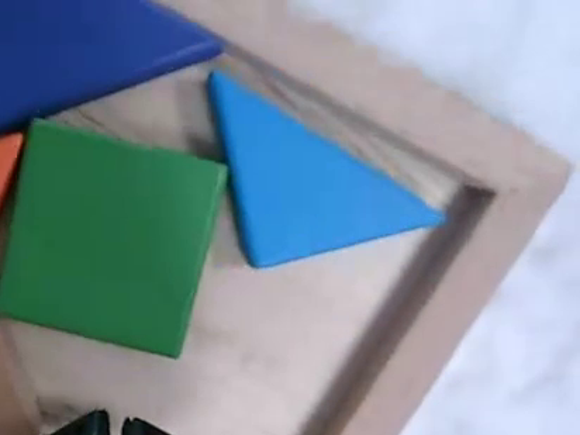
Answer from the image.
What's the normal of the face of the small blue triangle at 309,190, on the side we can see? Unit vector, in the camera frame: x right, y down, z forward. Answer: [0.23, -0.01, -0.97]
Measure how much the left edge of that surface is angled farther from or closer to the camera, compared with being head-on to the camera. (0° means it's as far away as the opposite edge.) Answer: closer to the camera by 15°
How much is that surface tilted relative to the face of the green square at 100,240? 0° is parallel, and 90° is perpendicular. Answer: 6°
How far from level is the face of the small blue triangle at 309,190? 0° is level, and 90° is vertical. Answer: 4°
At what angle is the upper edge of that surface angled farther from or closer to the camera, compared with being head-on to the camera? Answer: farther from the camera by 3°
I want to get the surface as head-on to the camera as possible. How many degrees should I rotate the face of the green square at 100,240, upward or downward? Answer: turn it upward by 3°
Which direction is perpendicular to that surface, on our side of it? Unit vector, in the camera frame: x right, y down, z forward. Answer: [0.13, 0.03, -0.99]
